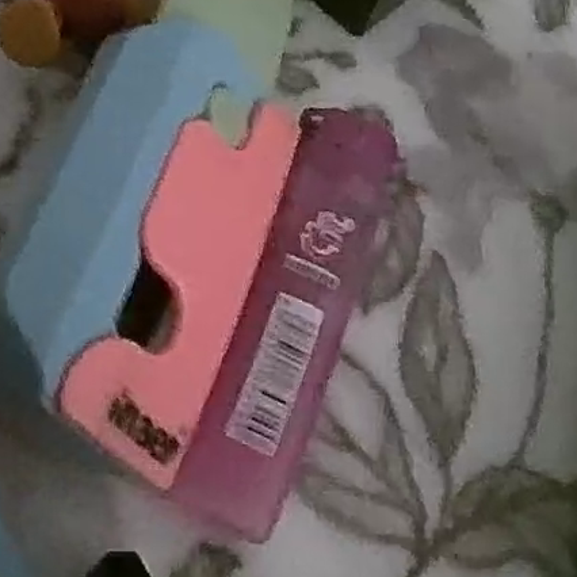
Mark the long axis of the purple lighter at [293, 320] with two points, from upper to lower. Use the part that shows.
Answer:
[359, 109] and [210, 524]
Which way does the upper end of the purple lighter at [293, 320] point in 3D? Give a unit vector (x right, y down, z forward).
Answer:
[0.32, -0.84, 0.45]
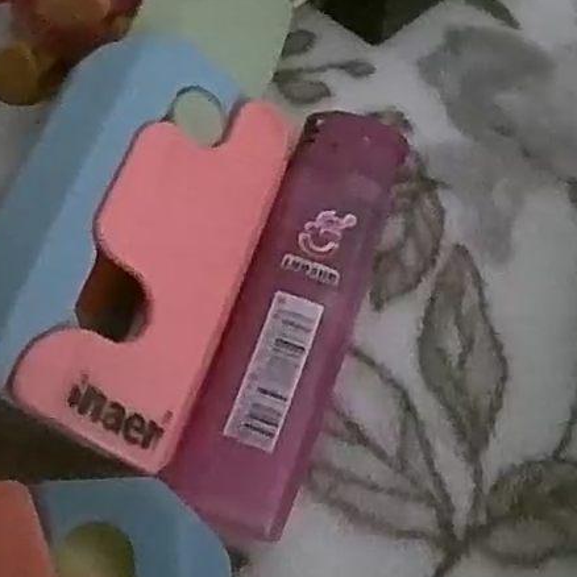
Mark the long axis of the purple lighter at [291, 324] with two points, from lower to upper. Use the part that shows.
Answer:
[220, 535] and [355, 113]
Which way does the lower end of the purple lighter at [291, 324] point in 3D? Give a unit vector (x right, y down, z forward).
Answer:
[-0.28, 0.86, -0.43]
